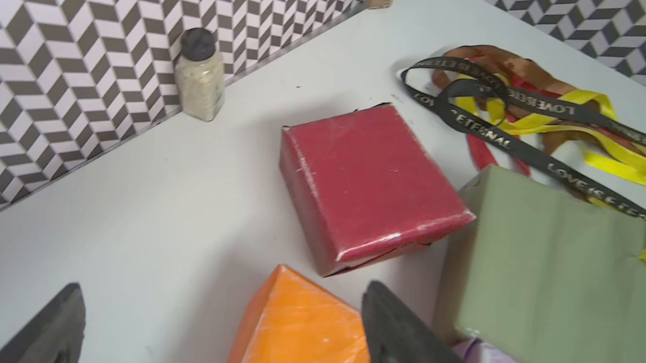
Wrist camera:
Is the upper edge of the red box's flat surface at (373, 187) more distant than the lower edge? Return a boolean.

True

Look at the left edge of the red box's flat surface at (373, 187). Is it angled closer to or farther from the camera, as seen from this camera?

Closer to the camera.

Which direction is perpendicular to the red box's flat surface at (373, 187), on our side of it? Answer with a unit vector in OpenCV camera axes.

(0.27, -0.44, -0.86)

